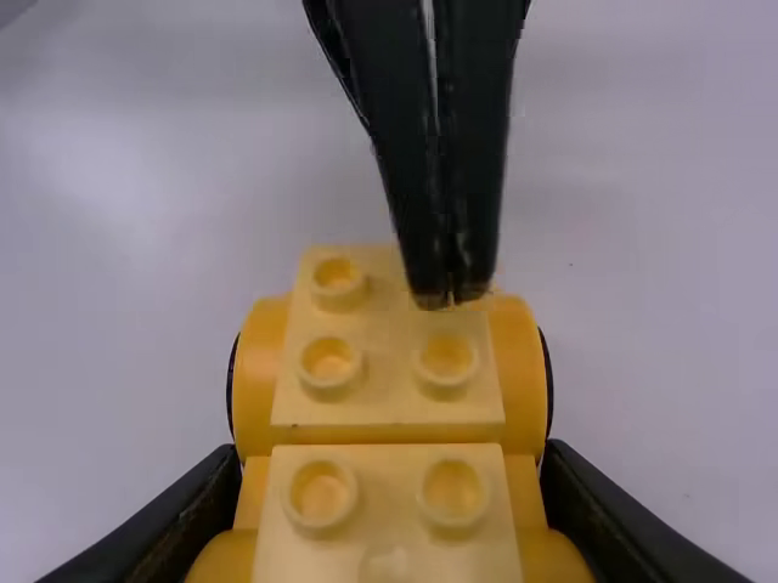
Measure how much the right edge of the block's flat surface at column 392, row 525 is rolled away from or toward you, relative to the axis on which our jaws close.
1° toward me
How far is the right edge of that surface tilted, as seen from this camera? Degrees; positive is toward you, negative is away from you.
2
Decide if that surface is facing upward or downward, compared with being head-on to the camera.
upward
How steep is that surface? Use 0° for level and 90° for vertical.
4°
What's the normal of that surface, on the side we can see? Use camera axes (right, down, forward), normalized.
x=-0.03, y=-0.60, z=-0.80
